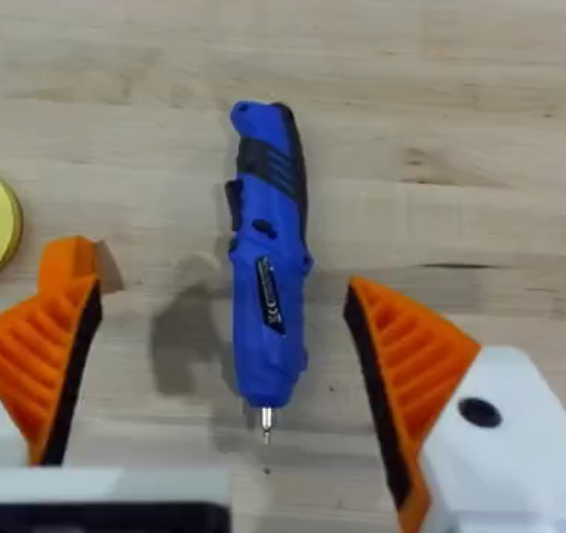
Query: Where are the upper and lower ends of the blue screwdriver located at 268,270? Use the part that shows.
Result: 270,100 and 267,443
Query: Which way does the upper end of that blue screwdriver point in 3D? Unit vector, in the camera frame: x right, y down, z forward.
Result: (0.01, -0.99, 0.13)
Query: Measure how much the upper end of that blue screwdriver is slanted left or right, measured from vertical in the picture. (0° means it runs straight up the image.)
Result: 0°
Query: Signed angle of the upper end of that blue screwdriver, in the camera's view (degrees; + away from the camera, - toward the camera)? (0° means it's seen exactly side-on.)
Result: 7
